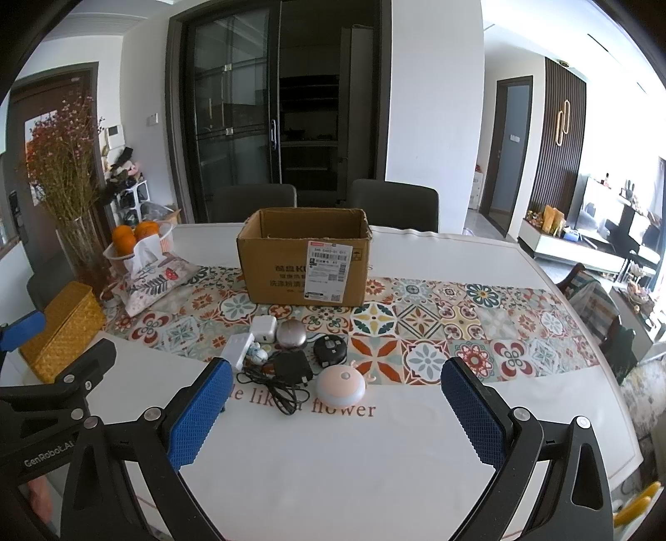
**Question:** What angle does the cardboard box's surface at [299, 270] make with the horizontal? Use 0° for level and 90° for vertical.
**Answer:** 89°

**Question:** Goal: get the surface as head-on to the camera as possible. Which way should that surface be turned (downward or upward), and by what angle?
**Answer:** Turn it 35° up

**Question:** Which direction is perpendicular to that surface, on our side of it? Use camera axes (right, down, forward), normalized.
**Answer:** [-0.01, 0.57, -0.82]

